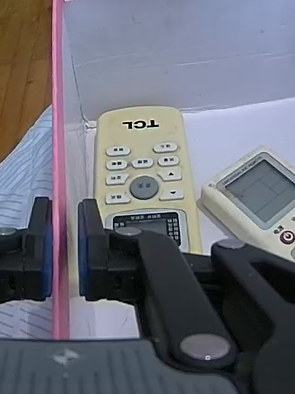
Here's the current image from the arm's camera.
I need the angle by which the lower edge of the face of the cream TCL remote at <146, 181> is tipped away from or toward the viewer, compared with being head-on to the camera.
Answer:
Toward by 40 degrees.
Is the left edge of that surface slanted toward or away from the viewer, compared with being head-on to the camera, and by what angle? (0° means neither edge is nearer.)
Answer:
Toward by 1 degree.
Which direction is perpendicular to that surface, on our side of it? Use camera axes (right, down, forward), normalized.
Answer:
[0.01, -0.62, -0.79]
